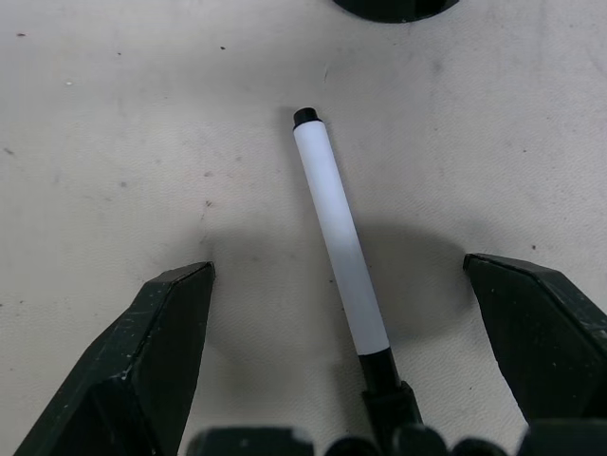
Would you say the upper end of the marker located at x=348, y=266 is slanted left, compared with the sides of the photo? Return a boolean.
true
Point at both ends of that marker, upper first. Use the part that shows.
x=303, y=108 and x=399, y=442
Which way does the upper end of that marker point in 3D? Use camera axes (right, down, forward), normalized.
[-0.26, -0.95, 0.14]
